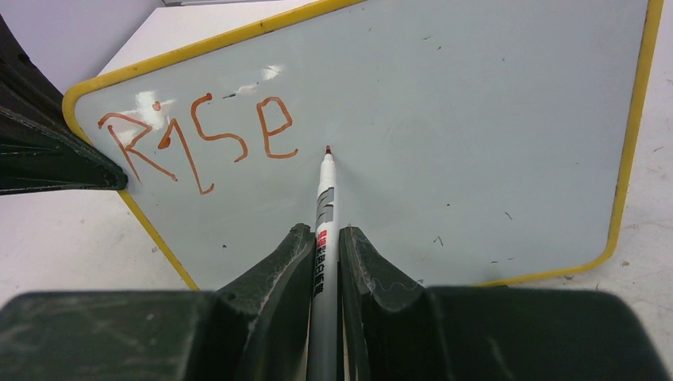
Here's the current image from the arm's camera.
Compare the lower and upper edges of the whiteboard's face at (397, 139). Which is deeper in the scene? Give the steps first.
Normal (right, down, forward): [-0.03, 0.53, -0.84]
Result: Lower.

